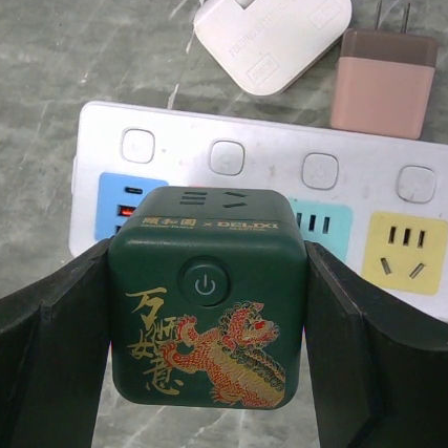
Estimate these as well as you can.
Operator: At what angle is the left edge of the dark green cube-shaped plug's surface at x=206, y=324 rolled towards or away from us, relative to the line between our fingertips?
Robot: away from us by 4°
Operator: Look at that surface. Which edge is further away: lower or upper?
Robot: the lower edge
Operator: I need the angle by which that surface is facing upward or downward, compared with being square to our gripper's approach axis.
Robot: upward by 40°
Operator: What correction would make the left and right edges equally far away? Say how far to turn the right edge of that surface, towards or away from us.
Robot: turn it away from us by 8°
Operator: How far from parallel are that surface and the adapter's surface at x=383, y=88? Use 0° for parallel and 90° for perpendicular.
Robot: 4°
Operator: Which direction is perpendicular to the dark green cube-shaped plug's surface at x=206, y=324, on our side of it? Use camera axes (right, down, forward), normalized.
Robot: x=-0.09, y=0.24, z=-0.97
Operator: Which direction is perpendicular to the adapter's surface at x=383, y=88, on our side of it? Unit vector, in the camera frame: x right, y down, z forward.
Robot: x=-0.13, y=0.19, z=-0.97
